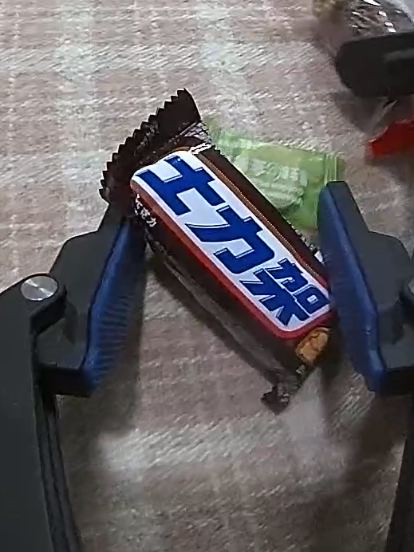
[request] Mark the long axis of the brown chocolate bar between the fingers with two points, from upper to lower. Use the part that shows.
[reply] (133, 121) and (328, 372)
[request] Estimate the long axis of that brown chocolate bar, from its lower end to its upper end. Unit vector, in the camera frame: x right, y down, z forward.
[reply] [-0.59, -0.80, 0.01]
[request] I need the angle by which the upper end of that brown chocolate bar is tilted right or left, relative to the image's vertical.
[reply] left by 38 deg
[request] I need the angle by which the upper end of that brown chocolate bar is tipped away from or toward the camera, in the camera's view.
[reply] away by 2 deg
